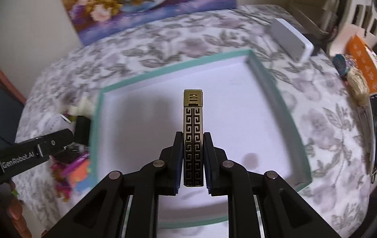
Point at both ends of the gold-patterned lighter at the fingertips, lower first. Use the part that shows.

(193, 187) and (193, 89)

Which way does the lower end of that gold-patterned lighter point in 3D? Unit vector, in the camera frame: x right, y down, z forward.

x=-0.01, y=0.97, z=-0.23

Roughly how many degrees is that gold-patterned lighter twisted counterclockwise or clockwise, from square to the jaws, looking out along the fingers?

0°

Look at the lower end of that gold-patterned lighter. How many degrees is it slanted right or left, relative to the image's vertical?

0°

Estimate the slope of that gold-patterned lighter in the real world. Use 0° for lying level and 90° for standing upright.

10°

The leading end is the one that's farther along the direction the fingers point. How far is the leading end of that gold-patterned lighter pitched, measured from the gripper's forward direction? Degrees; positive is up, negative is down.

54

